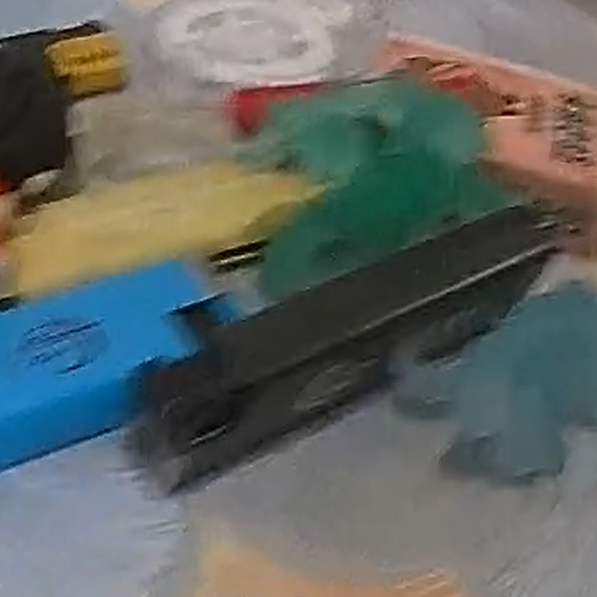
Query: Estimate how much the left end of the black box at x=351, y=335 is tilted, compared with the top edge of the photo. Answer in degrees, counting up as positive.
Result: -29
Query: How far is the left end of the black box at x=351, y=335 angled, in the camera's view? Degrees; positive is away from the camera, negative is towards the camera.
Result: -31
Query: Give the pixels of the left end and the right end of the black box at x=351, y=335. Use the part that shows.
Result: x=137, y=453 and x=565, y=219
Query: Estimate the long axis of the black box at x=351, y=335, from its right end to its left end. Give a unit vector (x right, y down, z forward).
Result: (-0.79, 0.41, -0.46)
